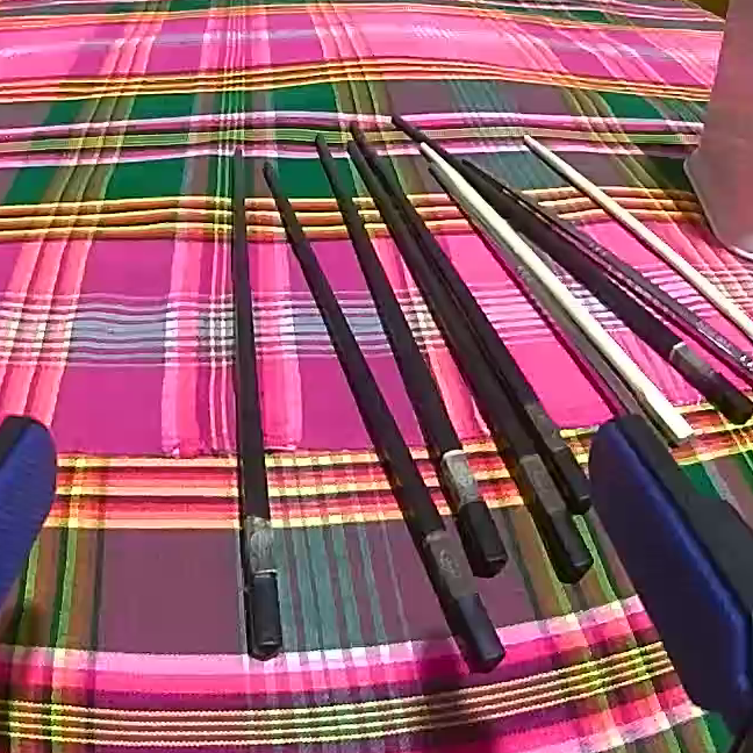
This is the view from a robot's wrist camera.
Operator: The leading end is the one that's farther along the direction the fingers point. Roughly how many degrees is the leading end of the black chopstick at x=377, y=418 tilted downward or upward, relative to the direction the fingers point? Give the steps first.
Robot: Ends: upper x=264, y=162; lower x=491, y=669
Axis, lower to upper (right, down, forward): x=-0.33, y=-0.70, z=0.64
Fingers: x=-0.09, y=-0.46, z=0.88
Result: Up by 19 degrees.
